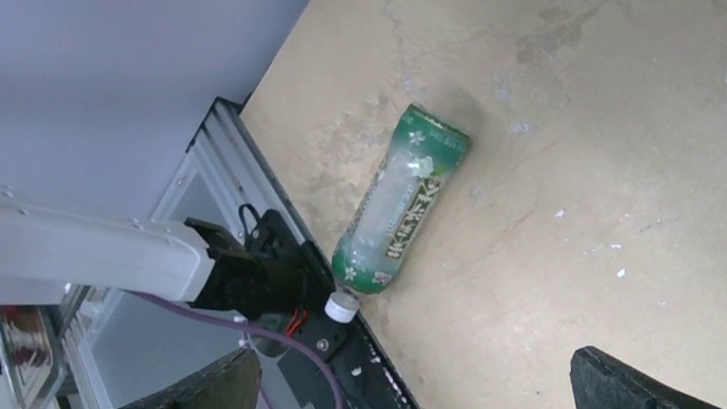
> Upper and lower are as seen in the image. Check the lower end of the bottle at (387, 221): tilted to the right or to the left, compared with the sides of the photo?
left
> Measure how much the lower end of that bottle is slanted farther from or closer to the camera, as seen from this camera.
farther by 16 deg
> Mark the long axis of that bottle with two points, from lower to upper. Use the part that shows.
(334, 320) and (442, 120)
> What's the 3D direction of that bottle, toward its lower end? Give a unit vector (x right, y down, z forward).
x=-0.45, y=0.85, z=0.26
